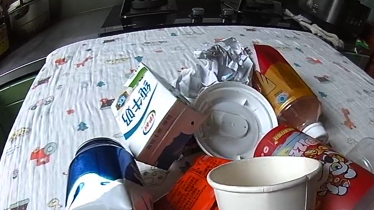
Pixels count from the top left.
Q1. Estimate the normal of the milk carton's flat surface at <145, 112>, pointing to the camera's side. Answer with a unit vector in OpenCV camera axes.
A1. (-0.68, -0.40, -0.62)

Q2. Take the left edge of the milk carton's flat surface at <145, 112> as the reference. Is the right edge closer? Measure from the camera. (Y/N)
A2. Y

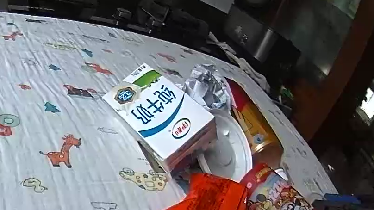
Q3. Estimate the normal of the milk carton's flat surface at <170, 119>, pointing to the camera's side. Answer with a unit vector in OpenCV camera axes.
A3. (-0.18, -0.60, -0.78)

